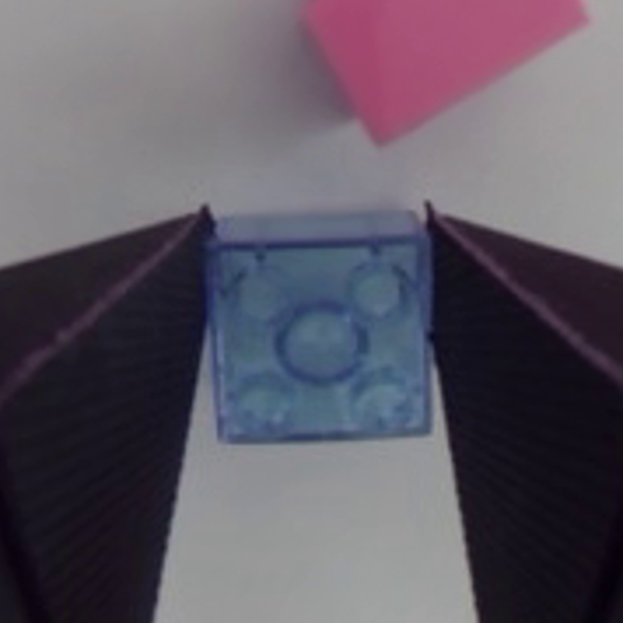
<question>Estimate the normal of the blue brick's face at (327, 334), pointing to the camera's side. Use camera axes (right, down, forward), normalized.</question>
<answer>[0.00, 0.32, -0.95]</answer>
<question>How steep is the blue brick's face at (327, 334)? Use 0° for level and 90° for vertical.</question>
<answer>3°</answer>
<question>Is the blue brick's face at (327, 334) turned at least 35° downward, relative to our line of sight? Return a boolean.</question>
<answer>false</answer>
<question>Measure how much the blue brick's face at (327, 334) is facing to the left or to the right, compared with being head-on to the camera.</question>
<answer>right by 1°</answer>
